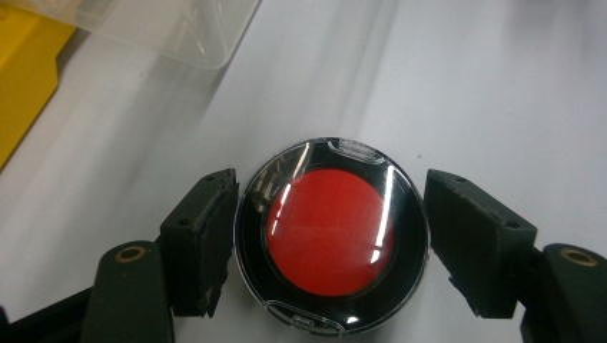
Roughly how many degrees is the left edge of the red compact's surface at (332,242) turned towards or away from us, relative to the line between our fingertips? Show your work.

Normal (right, down, forward): x=0.01, y=-0.29, z=-0.96
Line between the fingertips: x=1.00, y=0.00, z=0.00
Result: 1 deg towards

